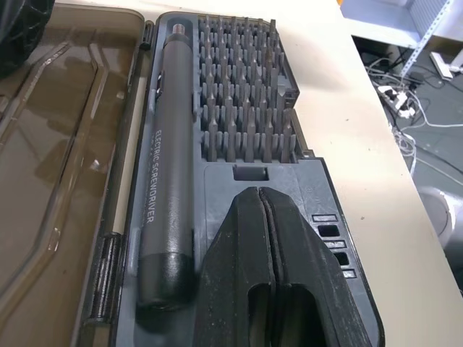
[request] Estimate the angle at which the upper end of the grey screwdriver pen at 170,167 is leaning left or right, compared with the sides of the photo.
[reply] Right by 4°.
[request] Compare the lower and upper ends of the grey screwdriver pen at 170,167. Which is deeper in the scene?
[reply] Upper.
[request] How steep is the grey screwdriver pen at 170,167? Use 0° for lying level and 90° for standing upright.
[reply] 1°.
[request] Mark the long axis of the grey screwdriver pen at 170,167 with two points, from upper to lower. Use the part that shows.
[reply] 180,24 and 162,309
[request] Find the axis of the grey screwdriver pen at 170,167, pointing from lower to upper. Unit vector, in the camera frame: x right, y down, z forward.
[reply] (-0.07, -0.81, 0.58)
